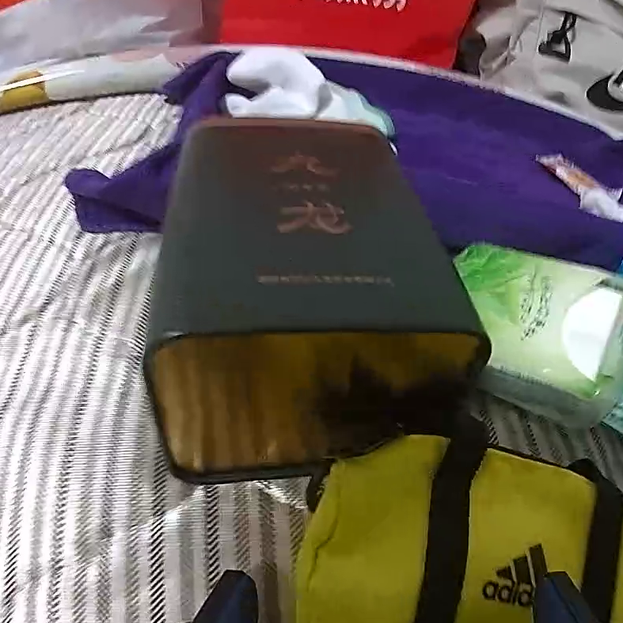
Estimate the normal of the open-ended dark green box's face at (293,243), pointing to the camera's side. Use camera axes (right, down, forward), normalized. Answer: x=0.10, y=-0.72, z=-0.69
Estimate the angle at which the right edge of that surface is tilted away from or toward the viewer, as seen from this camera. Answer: 8° away
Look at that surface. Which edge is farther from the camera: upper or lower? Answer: upper
